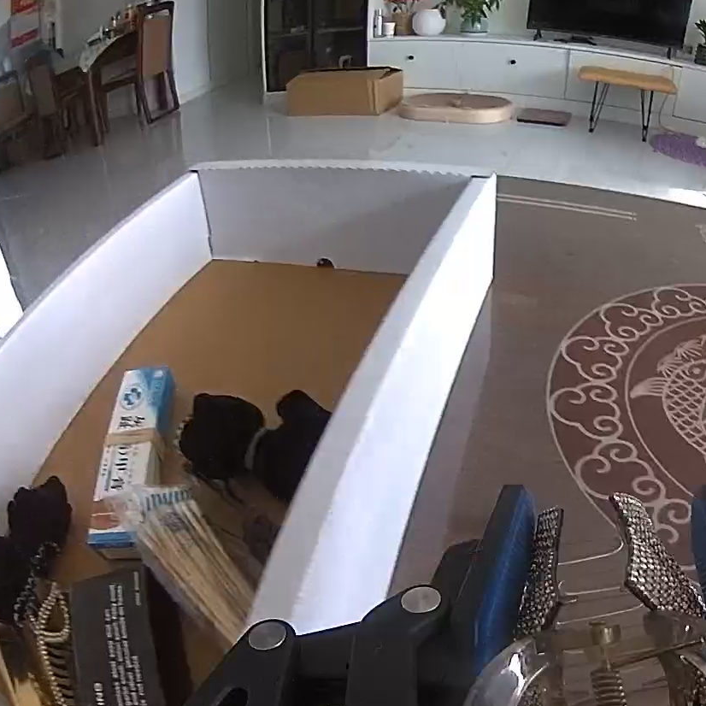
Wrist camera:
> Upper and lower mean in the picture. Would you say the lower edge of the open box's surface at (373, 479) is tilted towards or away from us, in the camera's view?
Away
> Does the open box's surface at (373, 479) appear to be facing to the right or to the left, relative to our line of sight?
Right
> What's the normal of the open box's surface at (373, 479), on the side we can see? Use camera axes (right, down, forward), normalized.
[0.91, 0.12, -0.39]
